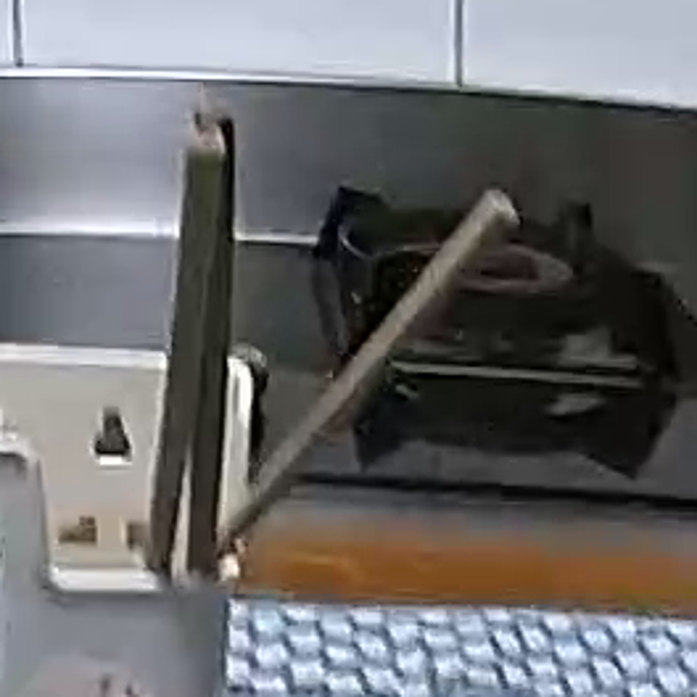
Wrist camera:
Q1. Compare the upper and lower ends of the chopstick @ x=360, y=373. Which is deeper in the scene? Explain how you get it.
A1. Ends: upper x=505, y=194; lower x=210, y=551
Axis, lower to upper (right, down, forward): [0.55, -0.67, -0.50]
Result: lower

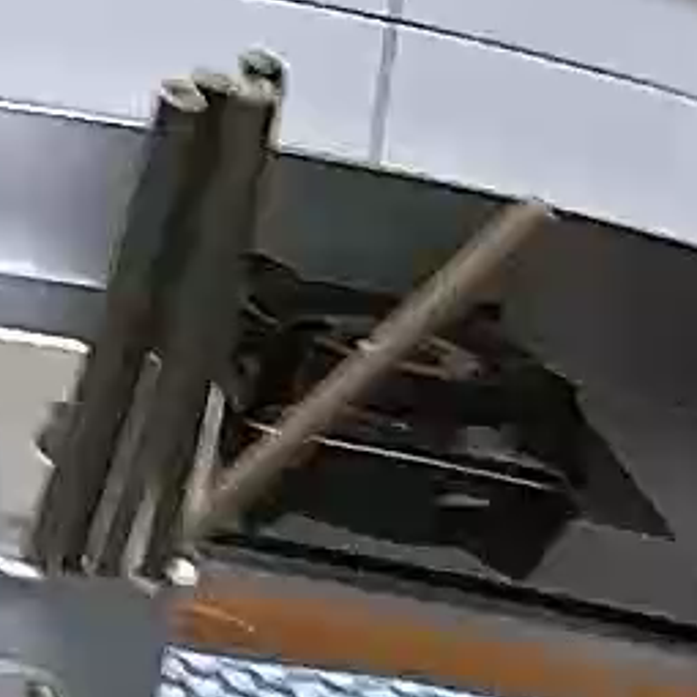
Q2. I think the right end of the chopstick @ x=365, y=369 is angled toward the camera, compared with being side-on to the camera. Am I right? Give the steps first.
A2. Ends: right x=543, y=200; left x=184, y=536
Axis, left to right (right, down, forward): [0.67, -0.63, -0.40]
Result: yes

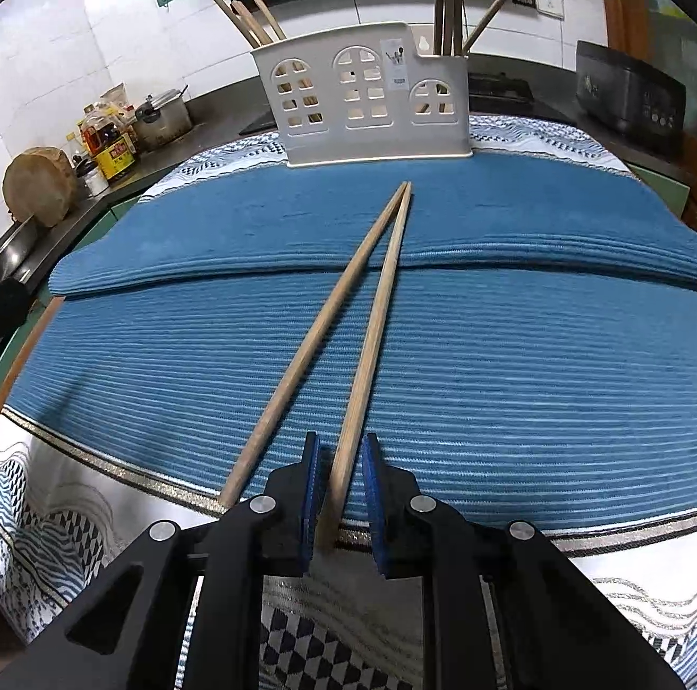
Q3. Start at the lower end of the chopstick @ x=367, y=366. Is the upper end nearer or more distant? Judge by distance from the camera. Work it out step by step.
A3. Ends: upper x=407, y=182; lower x=319, y=550
Axis, lower to upper (right, down, forward): [0.23, -0.83, 0.51]
Result: more distant

